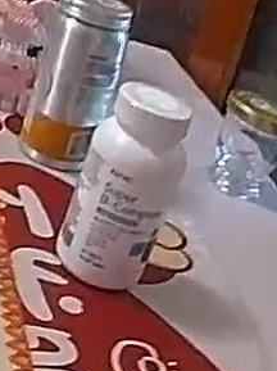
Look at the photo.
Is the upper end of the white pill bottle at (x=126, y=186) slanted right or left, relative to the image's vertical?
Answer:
Right.
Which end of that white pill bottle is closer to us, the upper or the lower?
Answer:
Upper.
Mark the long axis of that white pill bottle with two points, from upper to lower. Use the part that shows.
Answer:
(x=157, y=87) and (x=91, y=284)
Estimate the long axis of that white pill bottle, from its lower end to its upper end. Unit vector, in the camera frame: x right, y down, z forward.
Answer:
x=0.33, y=-0.89, z=-0.31
